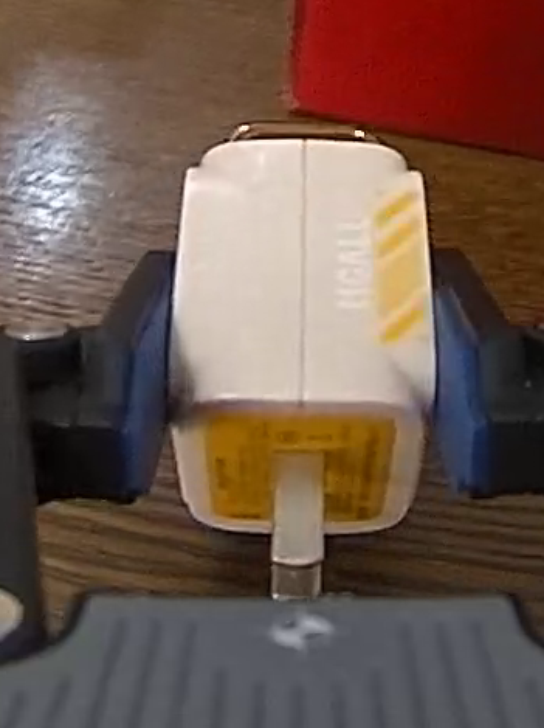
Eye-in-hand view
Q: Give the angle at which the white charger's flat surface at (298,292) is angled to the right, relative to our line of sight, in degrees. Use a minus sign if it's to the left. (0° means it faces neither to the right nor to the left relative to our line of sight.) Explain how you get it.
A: Normal (right, down, forward): [-0.02, -0.55, -0.83]
Result: 0
